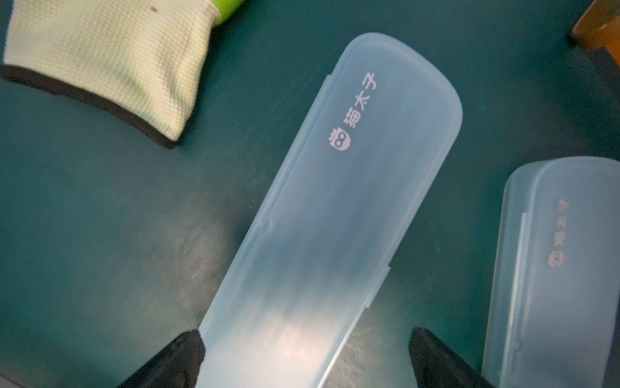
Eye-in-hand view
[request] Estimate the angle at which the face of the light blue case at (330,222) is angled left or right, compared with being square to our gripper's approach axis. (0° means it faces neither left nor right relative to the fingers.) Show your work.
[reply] Normal (right, down, forward): x=0.12, y=0.07, z=-0.99
Fingers: x=-0.02, y=-0.39, z=0.92
Result: 6° right
